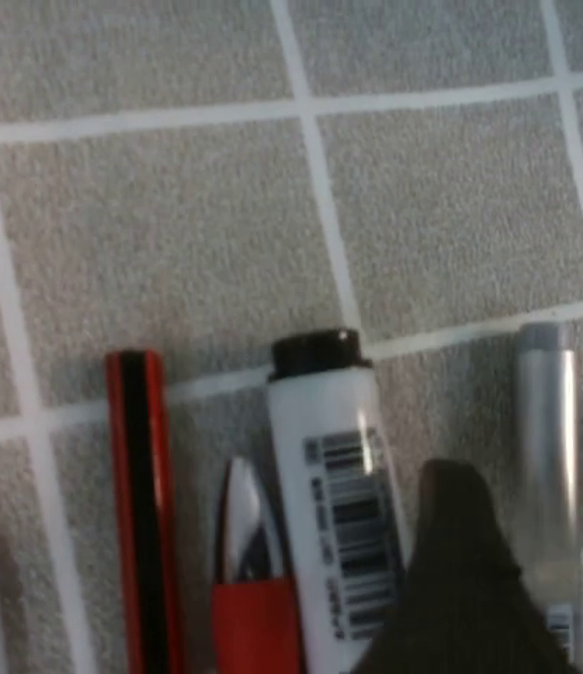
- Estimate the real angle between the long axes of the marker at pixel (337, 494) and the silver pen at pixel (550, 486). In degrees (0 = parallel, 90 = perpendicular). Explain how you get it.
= Ends: upper (320, 331); lower (356, 672)
Axis, lower to upper (right, down, forward): [-0.10, -0.98, 0.15]
Other ends: upper (545, 323); lower (556, 661)
Other axis, lower to upper: [0.02, -0.99, 0.16]
Result: 7°.
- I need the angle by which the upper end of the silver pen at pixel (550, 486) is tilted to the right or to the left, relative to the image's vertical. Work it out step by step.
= Ends: upper (545, 323); lower (556, 661)
Result: 2° to the left.
